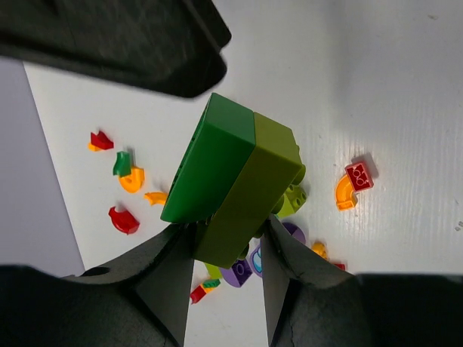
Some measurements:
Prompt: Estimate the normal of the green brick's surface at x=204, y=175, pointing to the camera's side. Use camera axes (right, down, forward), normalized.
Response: (-0.04, 0.54, -0.84)

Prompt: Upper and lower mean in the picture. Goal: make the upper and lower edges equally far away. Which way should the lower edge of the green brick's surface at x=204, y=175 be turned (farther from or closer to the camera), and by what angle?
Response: Turn it 34° closer to the camera

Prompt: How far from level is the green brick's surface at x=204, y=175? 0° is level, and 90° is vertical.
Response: 32°

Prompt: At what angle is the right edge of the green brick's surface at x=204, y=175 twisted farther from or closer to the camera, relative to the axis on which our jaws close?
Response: 0°

